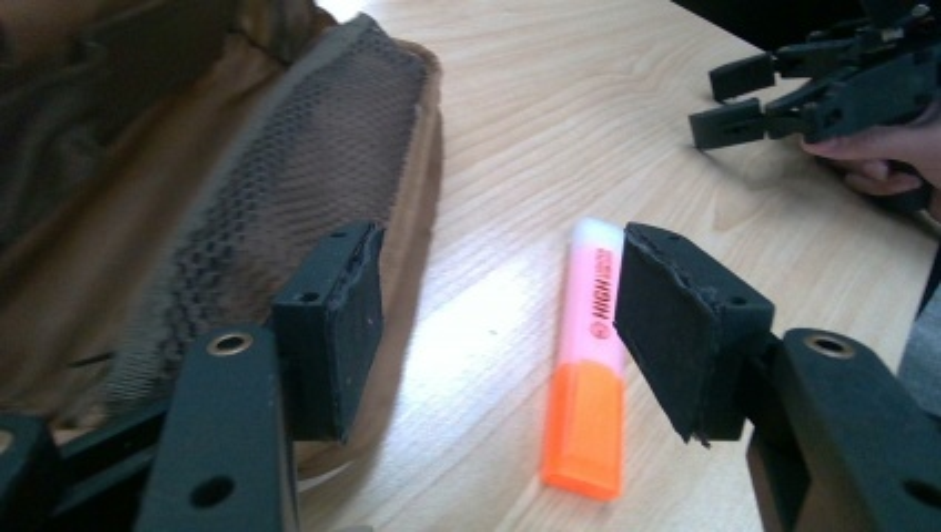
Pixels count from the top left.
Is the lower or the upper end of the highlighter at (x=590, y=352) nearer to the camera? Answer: The lower end
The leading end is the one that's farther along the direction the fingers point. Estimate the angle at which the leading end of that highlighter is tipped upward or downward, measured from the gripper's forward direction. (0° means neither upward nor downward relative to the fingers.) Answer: 32 deg upward
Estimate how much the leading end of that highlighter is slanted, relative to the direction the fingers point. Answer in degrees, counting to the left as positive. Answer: -14
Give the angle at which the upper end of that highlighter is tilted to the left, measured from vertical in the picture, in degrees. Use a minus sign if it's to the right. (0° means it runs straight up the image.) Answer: -3
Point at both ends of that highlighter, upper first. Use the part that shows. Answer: (x=596, y=218) and (x=582, y=497)
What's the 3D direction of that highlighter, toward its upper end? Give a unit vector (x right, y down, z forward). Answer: [0.20, -0.74, 0.64]
